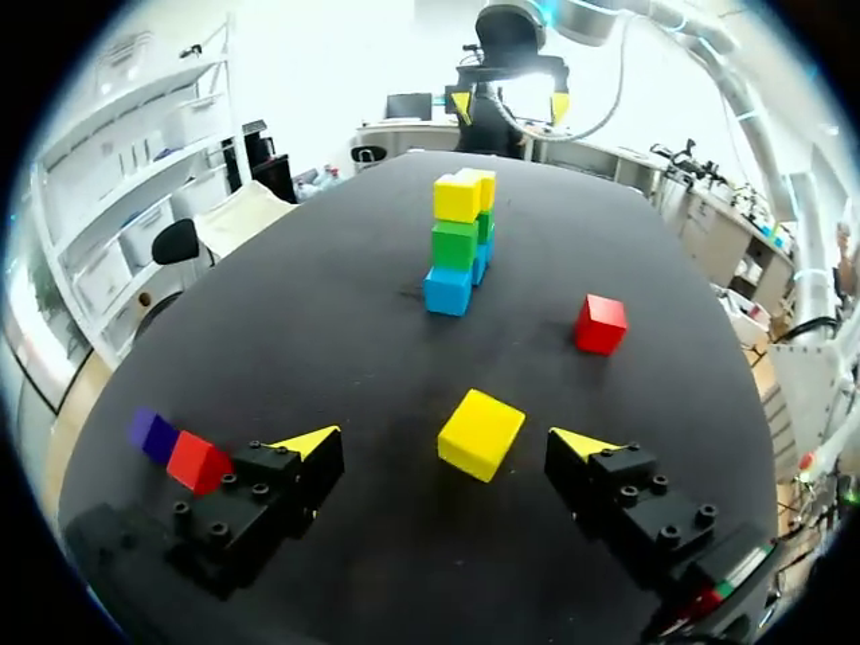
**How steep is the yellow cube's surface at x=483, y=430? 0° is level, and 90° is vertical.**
3°.

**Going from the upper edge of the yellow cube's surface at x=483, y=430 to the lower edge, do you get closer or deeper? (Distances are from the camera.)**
Closer.

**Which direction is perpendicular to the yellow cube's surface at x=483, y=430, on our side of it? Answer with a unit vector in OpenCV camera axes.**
x=-0.04, y=-0.68, z=-0.73

